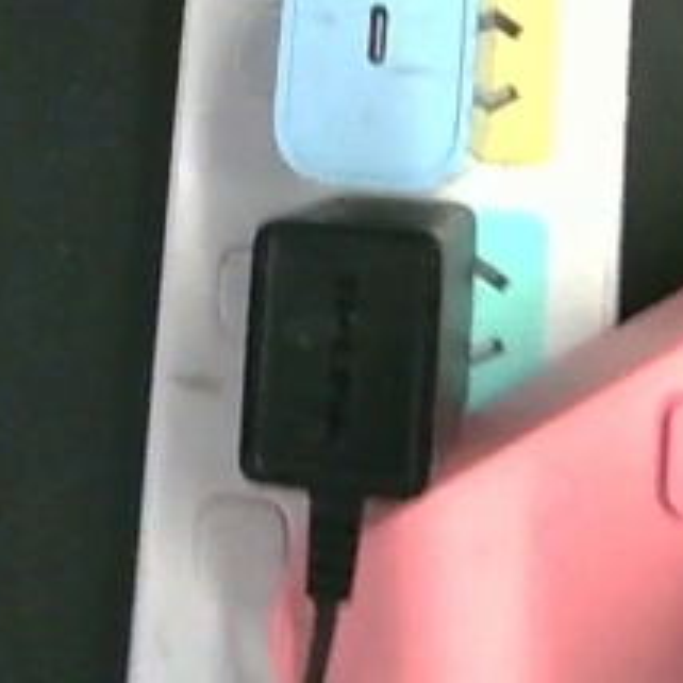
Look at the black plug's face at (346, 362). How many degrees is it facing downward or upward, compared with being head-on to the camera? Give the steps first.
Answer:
Normal (right, down, forward): x=-0.10, y=0.19, z=-0.98
Result: Down by 12°.
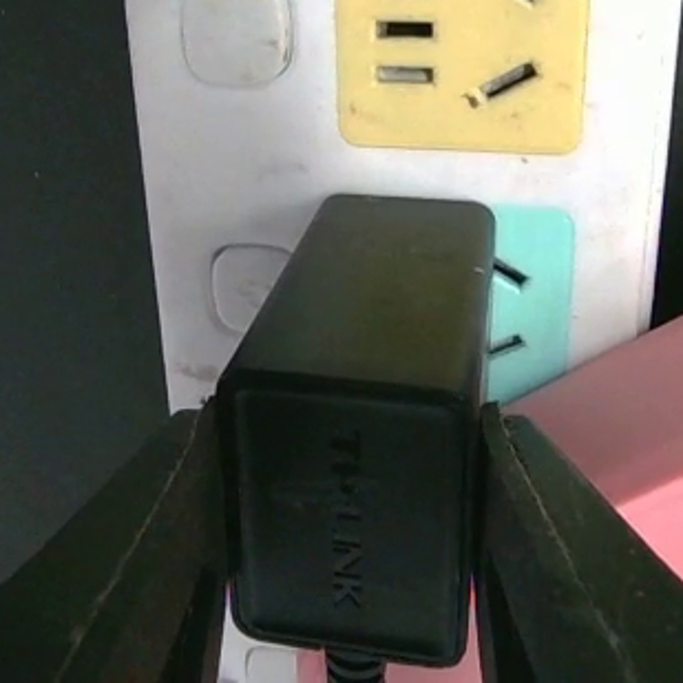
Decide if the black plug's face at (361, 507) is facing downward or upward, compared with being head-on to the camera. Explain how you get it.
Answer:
Normal (right, down, forward): x=-0.19, y=0.51, z=-0.84
Result: Down.
